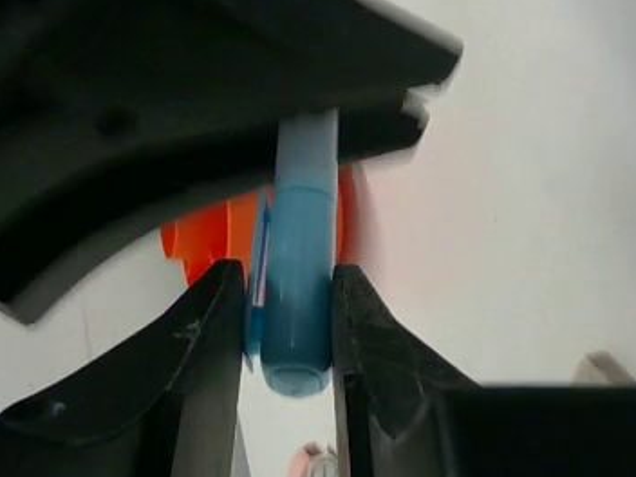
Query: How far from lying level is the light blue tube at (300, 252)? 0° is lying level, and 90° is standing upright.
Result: 16°
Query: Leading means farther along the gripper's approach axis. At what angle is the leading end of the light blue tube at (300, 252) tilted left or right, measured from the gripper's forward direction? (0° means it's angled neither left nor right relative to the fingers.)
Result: right by 3°
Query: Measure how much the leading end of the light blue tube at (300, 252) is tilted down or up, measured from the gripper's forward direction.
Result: up by 7°
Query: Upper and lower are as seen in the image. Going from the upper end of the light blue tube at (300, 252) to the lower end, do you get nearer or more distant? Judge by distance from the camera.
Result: nearer
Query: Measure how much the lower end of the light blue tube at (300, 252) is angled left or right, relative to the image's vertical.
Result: left by 4°
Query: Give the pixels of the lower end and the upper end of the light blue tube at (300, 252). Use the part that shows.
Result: (289, 396) and (310, 111)
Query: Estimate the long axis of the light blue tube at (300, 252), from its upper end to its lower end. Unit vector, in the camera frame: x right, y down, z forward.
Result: [-0.05, 0.87, -0.49]
